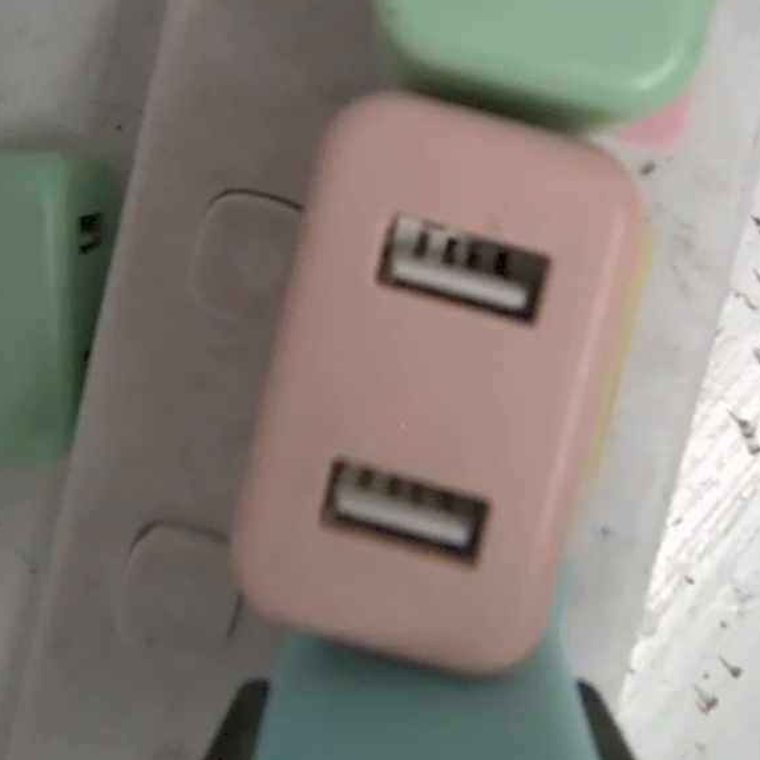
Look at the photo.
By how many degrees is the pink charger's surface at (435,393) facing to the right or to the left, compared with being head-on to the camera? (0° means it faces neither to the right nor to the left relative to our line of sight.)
0 degrees
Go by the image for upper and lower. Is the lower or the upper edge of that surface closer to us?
upper
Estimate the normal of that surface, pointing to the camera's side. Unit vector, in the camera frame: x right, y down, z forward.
x=-0.07, y=0.23, z=-0.97
